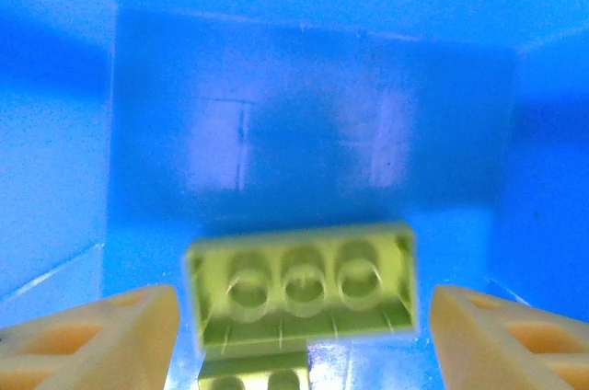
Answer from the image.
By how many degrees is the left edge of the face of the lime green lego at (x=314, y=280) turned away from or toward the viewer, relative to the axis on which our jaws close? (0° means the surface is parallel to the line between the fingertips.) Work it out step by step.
Normal (right, down, forward): (0.04, 0.21, -0.98)
Line between the fingertips: (1.00, 0.00, -0.03)
Result: toward the viewer by 4°
